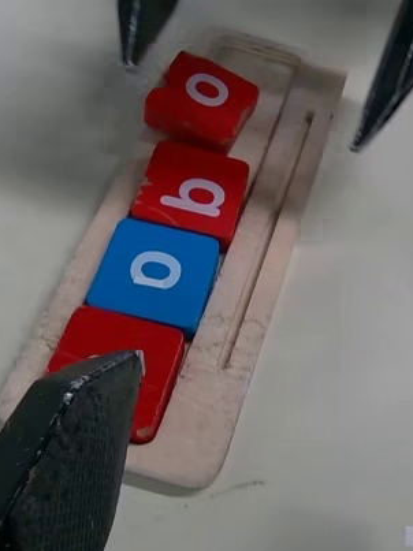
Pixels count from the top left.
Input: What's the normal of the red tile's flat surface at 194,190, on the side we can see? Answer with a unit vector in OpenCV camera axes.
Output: [0.06, -0.50, -0.86]
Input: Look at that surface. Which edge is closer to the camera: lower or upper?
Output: lower
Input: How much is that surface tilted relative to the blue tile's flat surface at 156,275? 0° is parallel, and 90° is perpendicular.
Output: 1°
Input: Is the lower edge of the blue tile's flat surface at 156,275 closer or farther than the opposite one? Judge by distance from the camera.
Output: closer
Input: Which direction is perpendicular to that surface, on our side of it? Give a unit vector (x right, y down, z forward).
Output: [0.03, -0.51, -0.86]
